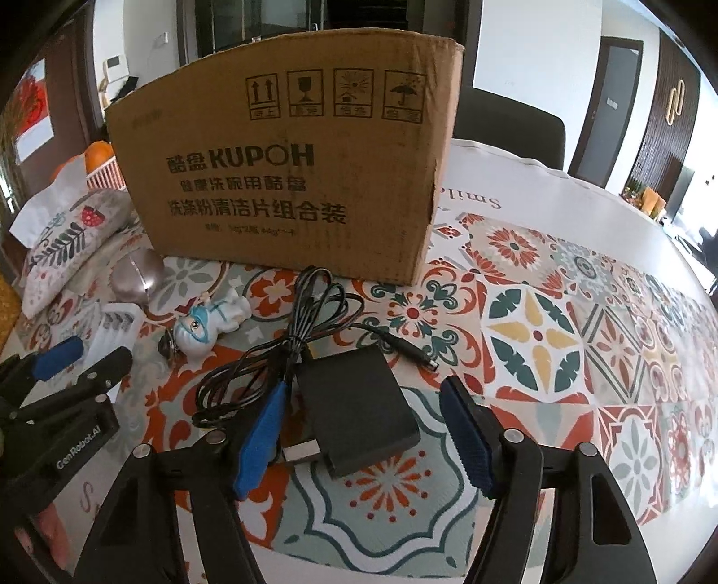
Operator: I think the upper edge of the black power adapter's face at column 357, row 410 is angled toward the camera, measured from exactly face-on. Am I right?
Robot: no
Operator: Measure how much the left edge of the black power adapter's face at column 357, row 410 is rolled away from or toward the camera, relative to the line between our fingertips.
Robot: 4 degrees toward the camera
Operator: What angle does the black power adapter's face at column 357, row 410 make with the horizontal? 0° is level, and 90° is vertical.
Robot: 4 degrees
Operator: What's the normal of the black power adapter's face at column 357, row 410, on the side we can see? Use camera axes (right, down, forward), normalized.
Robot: (0.07, -0.69, -0.72)
